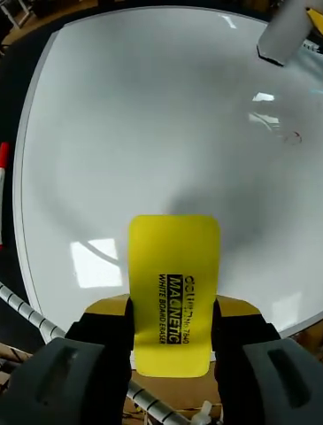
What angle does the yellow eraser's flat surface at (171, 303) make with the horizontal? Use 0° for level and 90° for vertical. 4 deg
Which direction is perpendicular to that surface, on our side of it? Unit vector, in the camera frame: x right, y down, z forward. [-0.04, -0.07, -1.00]
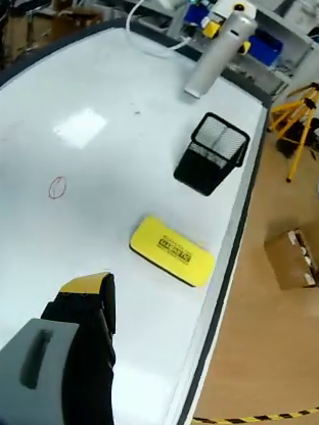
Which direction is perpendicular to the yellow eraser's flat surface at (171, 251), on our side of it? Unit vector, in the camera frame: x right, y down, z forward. [0.19, -0.37, -0.91]
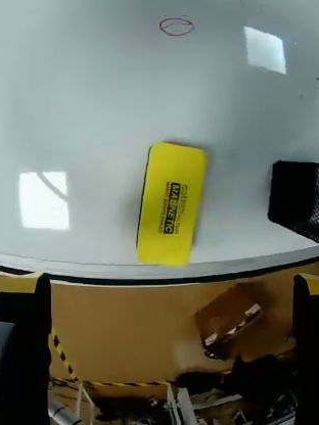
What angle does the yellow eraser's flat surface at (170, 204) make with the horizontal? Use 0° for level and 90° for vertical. 1 deg
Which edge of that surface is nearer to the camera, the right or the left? the left edge
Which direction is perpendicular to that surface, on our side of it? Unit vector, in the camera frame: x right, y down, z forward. [0.09, 0.24, -0.97]
